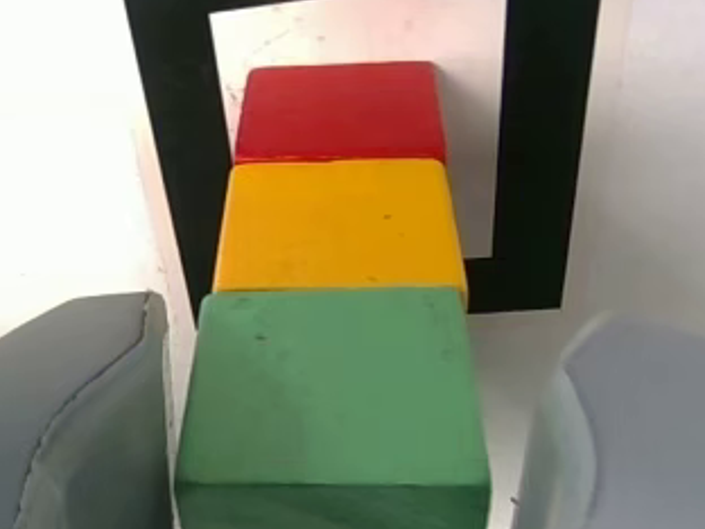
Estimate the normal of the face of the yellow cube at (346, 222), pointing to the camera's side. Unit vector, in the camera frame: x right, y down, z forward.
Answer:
[0.02, -0.84, -0.54]
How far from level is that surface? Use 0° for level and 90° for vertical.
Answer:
87 deg
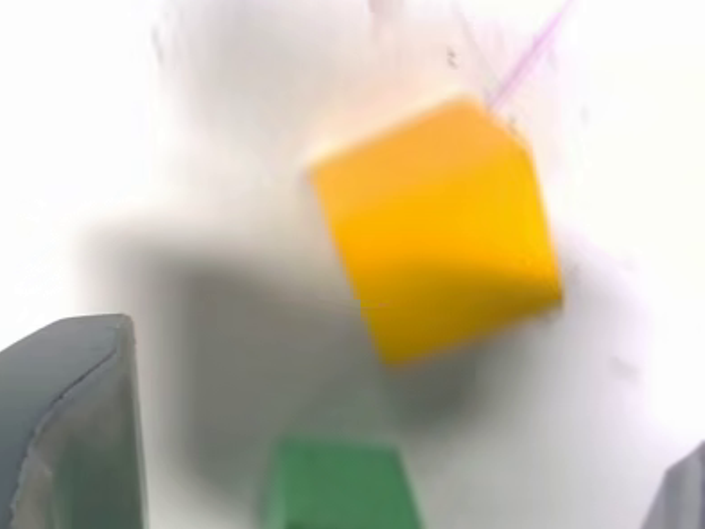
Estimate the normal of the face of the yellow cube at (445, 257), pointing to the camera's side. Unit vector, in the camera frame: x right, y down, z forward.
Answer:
[0.14, 0.28, -0.95]
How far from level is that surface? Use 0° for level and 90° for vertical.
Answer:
8 deg
